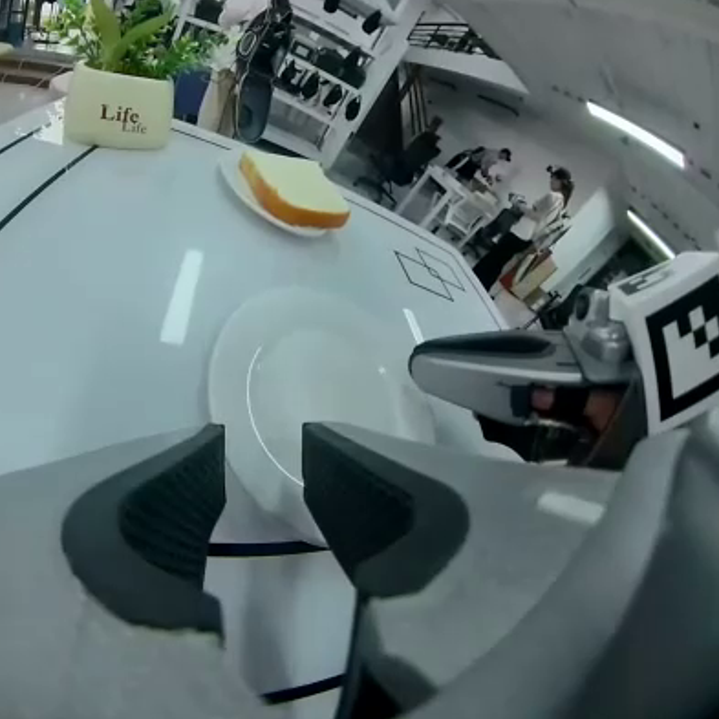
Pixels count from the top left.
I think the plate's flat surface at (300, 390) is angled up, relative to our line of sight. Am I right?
Yes

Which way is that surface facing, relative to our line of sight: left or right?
Right

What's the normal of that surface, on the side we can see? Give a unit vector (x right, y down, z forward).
x=0.60, y=-0.48, z=-0.64

